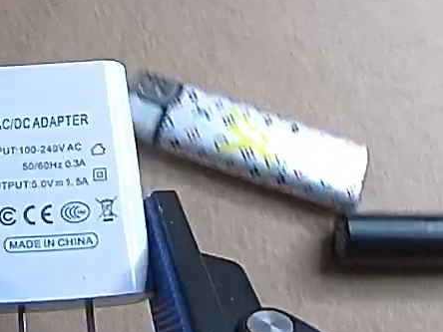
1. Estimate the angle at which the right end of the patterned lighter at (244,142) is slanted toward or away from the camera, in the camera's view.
0 deg
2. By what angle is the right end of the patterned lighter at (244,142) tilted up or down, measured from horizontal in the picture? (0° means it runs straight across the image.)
20 deg down
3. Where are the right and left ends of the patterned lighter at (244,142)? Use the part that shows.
(365,186) and (123,97)
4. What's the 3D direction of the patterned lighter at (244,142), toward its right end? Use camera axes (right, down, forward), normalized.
x=0.94, y=0.35, z=-0.01
